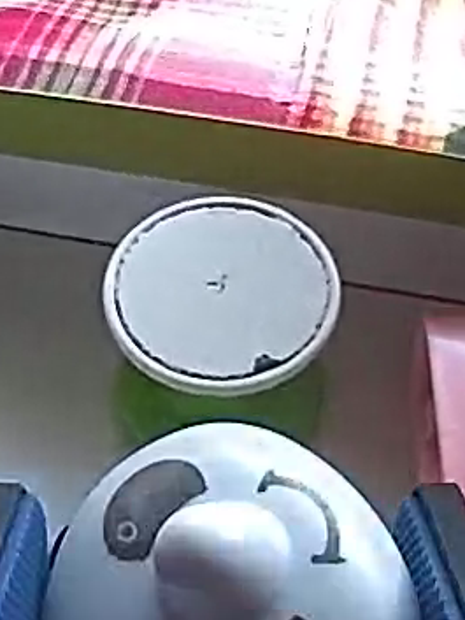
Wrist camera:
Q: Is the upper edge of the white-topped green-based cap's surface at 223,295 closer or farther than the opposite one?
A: farther
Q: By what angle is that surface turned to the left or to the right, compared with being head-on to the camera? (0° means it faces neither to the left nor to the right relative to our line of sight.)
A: to the left by 1 degree
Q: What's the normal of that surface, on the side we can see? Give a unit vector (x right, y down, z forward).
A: (0.00, -0.57, -0.82)
